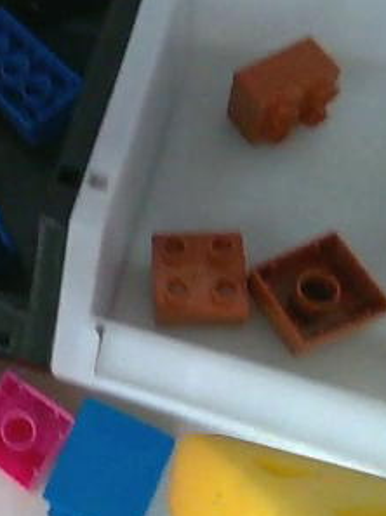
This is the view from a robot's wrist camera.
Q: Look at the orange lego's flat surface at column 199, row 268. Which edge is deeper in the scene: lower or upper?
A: The upper edge
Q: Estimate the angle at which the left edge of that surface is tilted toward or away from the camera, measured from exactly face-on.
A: Toward the camera by 2°
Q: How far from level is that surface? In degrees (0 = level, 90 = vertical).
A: 1°
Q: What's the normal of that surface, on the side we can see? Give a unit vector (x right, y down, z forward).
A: (0.03, -0.32, -0.95)
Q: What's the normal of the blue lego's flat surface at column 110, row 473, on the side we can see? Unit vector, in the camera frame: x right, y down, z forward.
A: (0.05, -0.35, -0.94)
